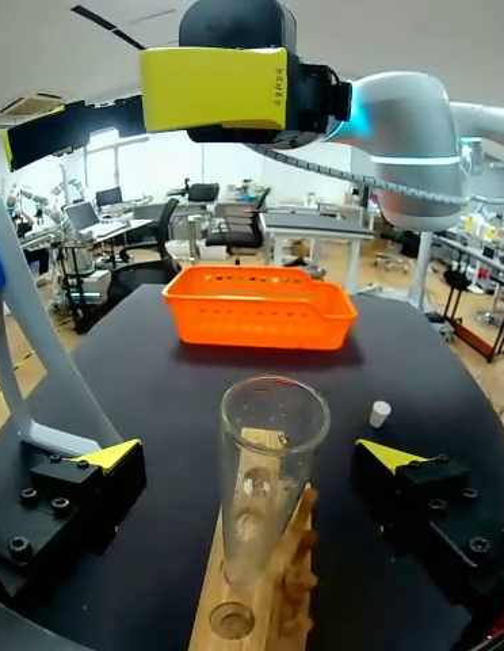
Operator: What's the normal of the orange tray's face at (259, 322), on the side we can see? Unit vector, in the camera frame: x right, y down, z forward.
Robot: x=-0.08, y=0.62, z=-0.78
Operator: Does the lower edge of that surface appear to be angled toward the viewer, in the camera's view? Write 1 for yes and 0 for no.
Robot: 0
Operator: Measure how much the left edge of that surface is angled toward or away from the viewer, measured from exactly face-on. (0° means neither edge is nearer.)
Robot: Away by 4°.
